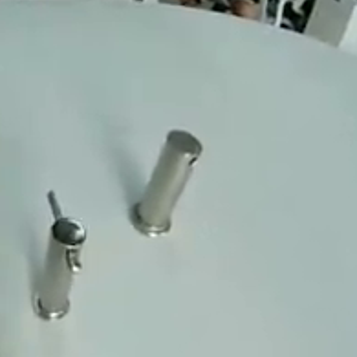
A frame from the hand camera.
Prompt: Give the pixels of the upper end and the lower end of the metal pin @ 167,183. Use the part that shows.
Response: 188,133 and 144,233

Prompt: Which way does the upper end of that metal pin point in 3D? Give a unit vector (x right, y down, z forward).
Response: (0.35, -0.72, -0.60)

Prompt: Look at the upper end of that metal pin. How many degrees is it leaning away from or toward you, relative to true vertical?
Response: 2 degrees away

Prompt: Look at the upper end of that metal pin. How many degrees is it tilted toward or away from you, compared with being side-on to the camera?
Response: 39 degrees toward

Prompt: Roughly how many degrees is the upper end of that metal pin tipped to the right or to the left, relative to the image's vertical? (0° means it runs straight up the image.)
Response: 24 degrees right

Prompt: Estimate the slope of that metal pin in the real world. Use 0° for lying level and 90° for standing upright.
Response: 88 degrees

